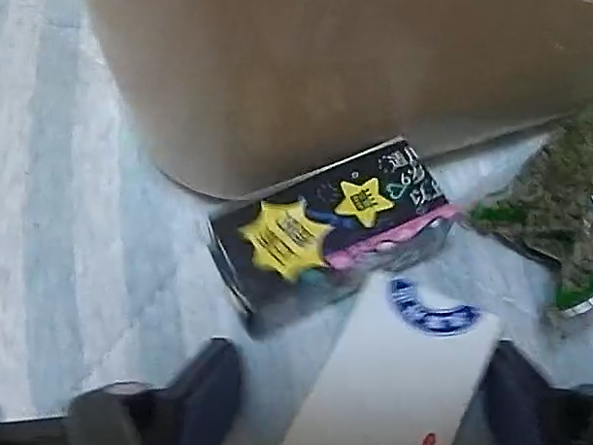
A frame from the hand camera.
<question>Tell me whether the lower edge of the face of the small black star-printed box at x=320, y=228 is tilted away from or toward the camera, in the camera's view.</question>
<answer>toward</answer>
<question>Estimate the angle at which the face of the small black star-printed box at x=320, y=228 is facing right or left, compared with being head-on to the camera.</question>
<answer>4° right</answer>
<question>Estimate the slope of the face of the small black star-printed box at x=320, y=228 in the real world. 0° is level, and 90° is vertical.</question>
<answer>6°</answer>
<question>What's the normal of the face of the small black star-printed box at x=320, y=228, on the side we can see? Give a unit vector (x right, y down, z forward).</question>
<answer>x=0.03, y=-0.37, z=-0.93</answer>
